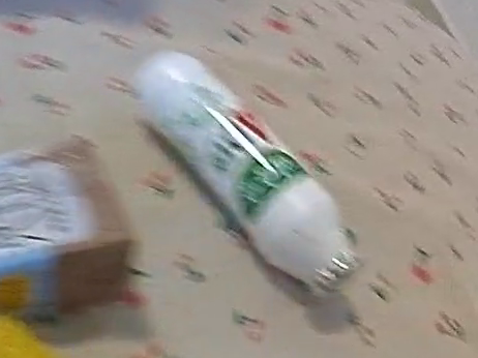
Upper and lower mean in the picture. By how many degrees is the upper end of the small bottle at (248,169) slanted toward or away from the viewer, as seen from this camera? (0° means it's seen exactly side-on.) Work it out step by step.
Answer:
Ends: upper (145,63); lower (338,287)
Axis, lower to upper (right, down, forward): x=-0.63, y=-0.70, z=0.33
Result: Away from the viewer by 20 degrees.
